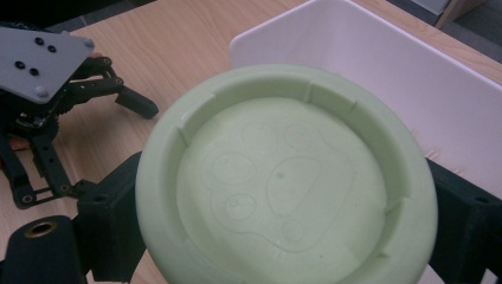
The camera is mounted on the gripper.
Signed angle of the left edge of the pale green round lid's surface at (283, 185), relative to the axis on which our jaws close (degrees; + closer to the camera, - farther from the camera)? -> -1
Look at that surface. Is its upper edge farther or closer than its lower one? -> farther
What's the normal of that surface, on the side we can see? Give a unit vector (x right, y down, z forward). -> (-0.01, -0.49, -0.87)
